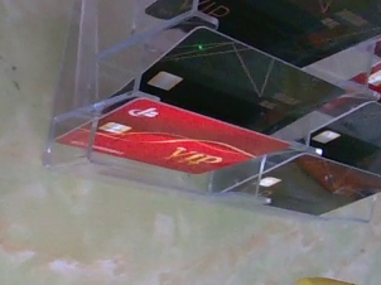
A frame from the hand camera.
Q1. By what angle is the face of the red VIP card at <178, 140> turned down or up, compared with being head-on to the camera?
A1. 70 degrees down

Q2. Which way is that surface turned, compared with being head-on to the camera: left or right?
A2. Right

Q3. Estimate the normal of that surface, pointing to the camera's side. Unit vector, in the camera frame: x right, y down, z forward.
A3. x=0.09, y=0.94, z=-0.33

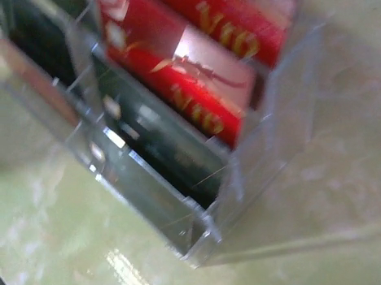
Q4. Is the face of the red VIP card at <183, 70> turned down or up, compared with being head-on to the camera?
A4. Down

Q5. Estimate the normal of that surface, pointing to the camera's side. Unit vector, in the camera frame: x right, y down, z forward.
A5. x=-0.71, y=0.30, z=-0.63

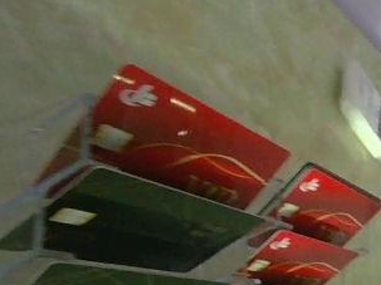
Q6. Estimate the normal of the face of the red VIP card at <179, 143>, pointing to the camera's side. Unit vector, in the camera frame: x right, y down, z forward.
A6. x=0.42, y=0.56, z=-0.71

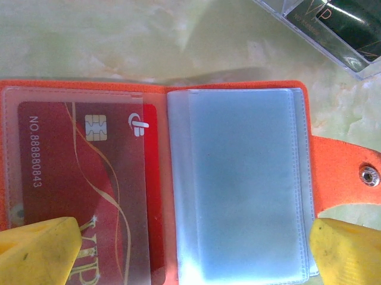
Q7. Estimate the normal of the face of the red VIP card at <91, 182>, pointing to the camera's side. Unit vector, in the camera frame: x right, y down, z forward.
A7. x=0.41, y=-0.05, z=-0.91

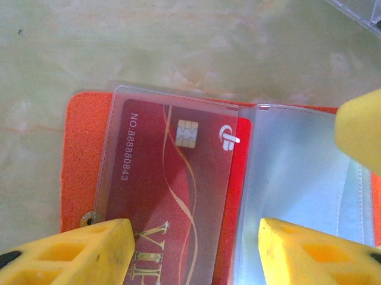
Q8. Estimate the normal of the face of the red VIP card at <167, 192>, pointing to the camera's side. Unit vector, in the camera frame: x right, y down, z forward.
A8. x=0.22, y=-0.02, z=-0.98

